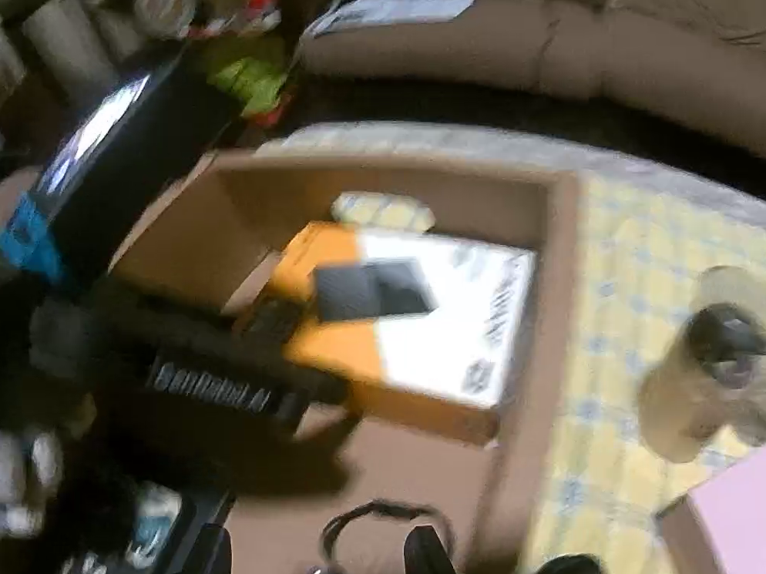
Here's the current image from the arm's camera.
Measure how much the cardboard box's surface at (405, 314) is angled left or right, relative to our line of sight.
Left by 9 deg

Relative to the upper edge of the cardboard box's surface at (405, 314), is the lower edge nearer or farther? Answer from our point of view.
Nearer

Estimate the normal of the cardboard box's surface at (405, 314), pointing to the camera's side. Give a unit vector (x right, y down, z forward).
(-0.15, -0.71, -0.69)

